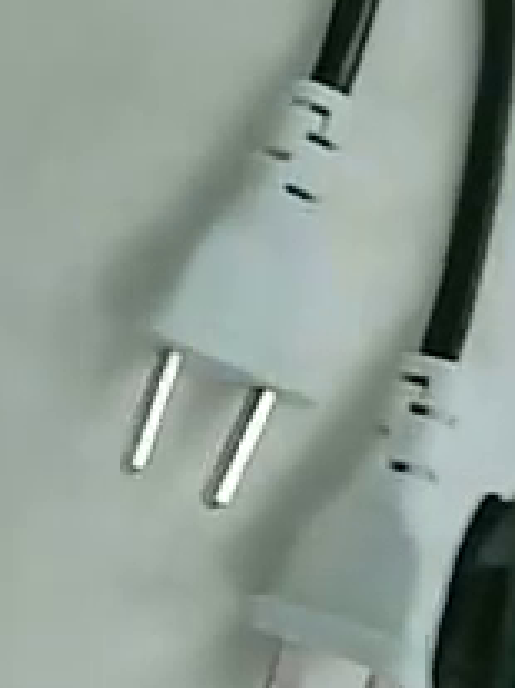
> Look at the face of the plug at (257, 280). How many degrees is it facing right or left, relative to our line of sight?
4 deg right
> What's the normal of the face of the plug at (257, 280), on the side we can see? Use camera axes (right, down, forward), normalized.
[0.06, 0.01, -1.00]
